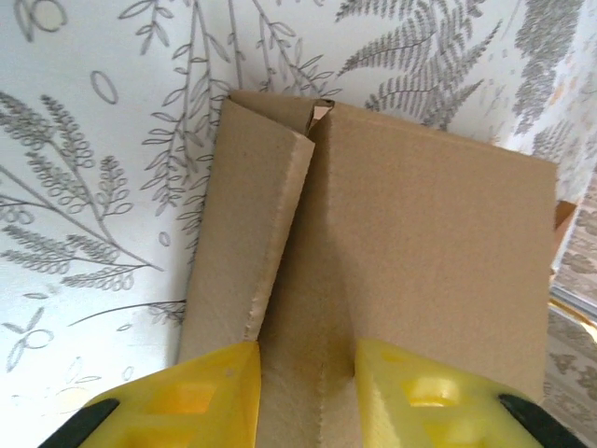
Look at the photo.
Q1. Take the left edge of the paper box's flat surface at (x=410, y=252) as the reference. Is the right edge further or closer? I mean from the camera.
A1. Further.

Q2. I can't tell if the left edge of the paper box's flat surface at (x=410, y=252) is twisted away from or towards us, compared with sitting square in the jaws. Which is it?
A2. Towards.

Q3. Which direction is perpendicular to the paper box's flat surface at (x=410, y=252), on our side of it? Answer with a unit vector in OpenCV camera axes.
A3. (0.64, 0.06, -0.77)

